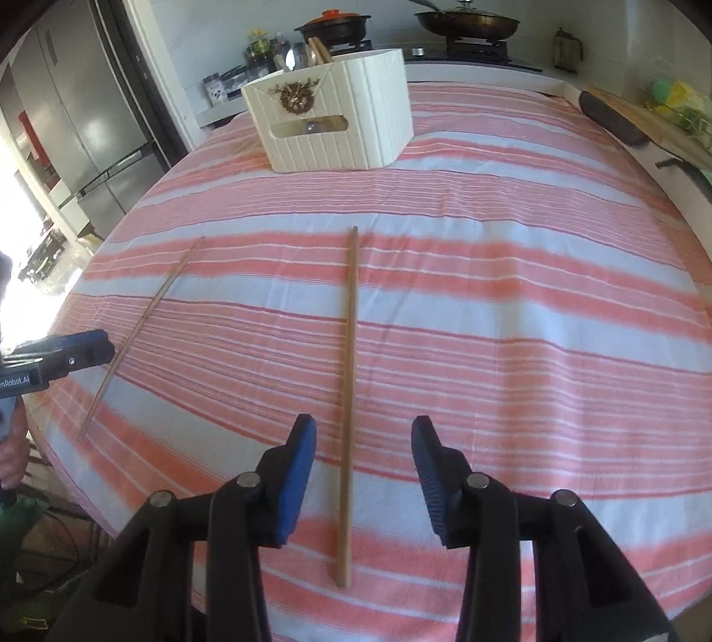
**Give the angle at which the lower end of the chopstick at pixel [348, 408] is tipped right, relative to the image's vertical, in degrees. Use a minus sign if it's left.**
-2

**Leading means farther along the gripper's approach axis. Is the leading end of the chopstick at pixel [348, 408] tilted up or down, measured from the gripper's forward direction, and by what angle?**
up by 43°

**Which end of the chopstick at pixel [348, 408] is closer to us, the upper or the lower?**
lower

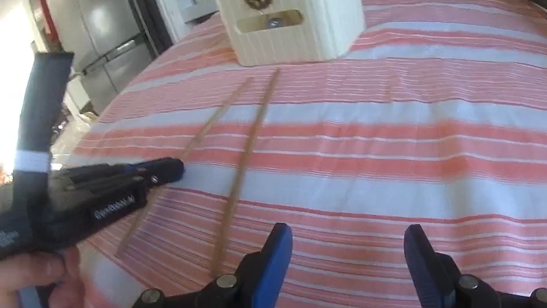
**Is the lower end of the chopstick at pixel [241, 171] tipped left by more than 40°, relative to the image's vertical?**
no

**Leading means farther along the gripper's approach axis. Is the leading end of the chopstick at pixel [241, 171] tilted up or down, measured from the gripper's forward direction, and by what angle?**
up by 32°

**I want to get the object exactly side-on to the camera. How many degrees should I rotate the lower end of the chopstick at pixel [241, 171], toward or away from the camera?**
turn it away from the camera by 44°

